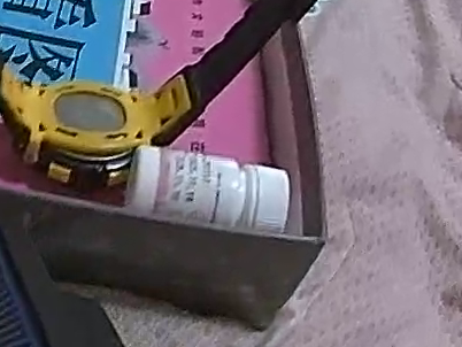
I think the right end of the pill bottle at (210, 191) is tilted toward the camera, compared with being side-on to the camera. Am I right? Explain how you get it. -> Ends: right (290, 205); left (129, 175)
Axis, left to right (right, down, forward): x=0.95, y=0.19, z=0.24
Result: No.
